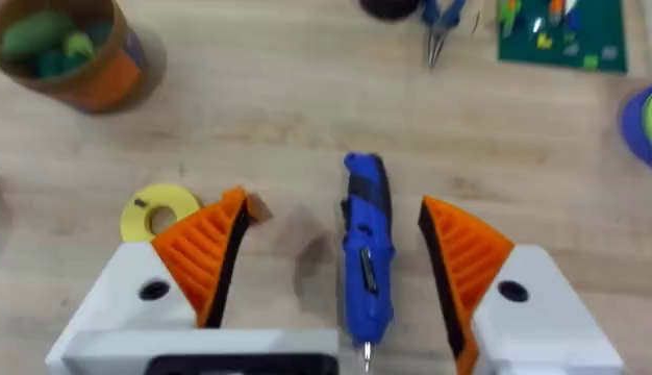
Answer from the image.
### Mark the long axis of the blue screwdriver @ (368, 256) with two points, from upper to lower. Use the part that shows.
(371, 153) and (364, 371)

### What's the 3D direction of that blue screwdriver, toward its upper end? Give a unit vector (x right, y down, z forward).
[0.06, -0.96, 0.27]

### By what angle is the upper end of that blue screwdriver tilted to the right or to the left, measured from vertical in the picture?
To the right by 2°.

